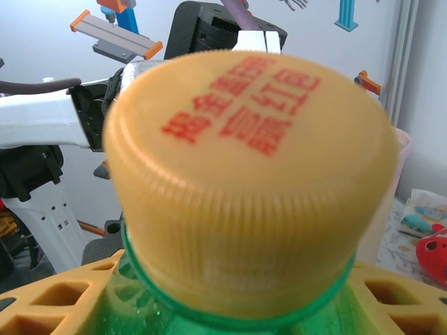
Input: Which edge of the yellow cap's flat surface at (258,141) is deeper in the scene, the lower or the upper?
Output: Upper.
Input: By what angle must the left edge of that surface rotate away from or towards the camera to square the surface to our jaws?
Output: Turn it 3° away from the camera.
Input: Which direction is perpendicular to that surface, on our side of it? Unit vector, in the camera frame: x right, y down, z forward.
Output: (0.05, -0.55, -0.83)
